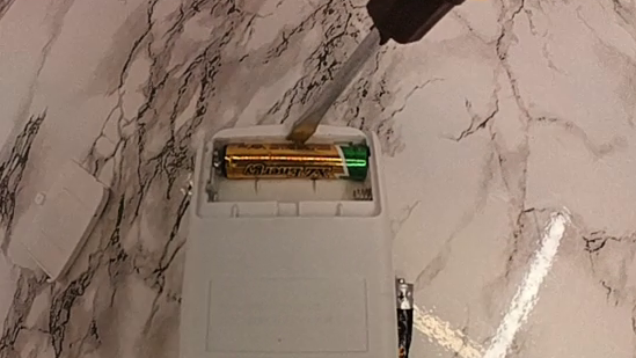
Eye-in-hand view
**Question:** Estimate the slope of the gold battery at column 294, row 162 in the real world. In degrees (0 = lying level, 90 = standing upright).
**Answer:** 5°

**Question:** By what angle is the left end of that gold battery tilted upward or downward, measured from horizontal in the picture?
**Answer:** 1° up

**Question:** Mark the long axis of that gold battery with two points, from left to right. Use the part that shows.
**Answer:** column 220, row 161 and column 368, row 165

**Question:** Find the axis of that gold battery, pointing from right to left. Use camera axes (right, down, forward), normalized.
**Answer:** [-1.00, -0.03, -0.04]

